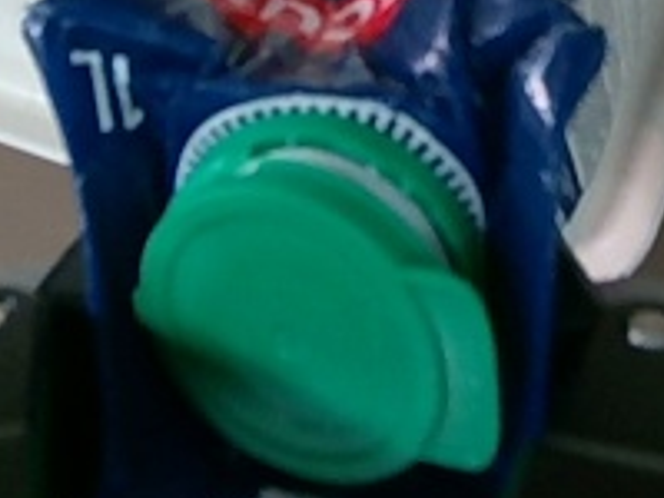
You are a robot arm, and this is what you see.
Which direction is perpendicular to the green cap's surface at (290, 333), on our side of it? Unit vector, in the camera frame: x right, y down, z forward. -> [-0.30, 0.53, -0.79]
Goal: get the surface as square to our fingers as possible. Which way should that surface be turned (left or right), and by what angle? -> Turn it right by 14 degrees.
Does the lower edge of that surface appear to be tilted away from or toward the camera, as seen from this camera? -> Away from the camera.
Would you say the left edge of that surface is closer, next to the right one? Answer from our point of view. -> No.
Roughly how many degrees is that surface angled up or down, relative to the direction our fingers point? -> Down by 6 degrees.
